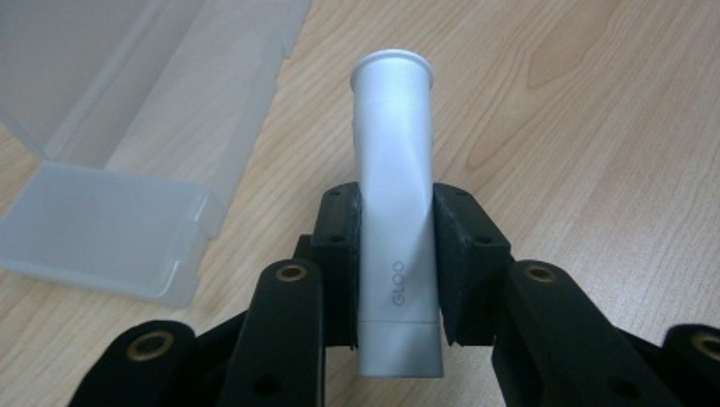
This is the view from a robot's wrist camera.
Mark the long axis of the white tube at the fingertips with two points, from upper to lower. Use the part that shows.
(391,49) and (400,375)
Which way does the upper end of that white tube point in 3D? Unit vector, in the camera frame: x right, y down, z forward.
(0.00, -0.95, 0.30)
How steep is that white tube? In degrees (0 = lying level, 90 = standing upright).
10°
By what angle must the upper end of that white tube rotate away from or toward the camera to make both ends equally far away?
turn it 19° toward the camera
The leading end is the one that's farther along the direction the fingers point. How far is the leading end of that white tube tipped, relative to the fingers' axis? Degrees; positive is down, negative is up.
-55
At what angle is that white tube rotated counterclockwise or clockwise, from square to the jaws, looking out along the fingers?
0°
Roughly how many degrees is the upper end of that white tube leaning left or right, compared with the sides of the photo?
1° left
